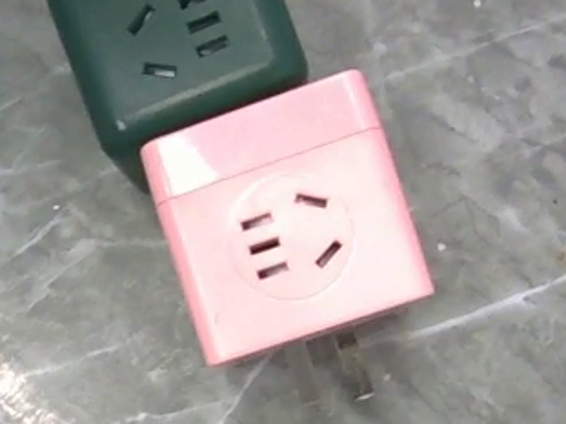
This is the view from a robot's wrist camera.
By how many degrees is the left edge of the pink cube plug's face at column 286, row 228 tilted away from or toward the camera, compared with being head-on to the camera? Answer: 1 deg away.
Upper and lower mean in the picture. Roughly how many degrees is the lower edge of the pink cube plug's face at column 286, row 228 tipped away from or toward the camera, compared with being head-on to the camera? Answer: 10 deg toward.
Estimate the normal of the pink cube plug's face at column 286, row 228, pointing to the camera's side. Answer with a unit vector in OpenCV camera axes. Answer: [-0.03, -0.19, -0.98]
